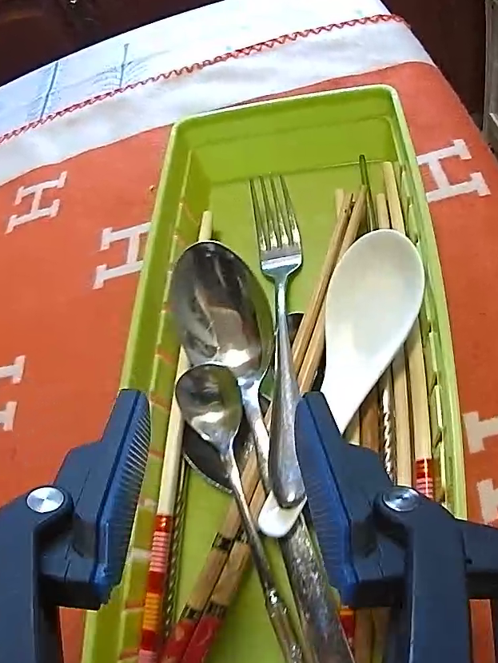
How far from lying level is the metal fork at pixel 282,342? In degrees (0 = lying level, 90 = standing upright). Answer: 7 degrees
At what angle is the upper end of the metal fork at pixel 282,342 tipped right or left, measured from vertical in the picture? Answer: left by 2 degrees
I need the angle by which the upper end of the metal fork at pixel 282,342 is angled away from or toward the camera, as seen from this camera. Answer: away from the camera by 39 degrees
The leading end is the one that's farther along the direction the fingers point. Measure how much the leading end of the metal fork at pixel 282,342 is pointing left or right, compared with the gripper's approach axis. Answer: right by 3 degrees
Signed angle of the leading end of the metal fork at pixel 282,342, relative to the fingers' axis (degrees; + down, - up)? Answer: -35
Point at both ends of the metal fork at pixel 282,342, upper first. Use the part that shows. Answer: 274,176 and 286,507
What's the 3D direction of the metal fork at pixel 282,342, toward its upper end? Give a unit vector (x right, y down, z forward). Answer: x=0.01, y=-0.81, z=0.58
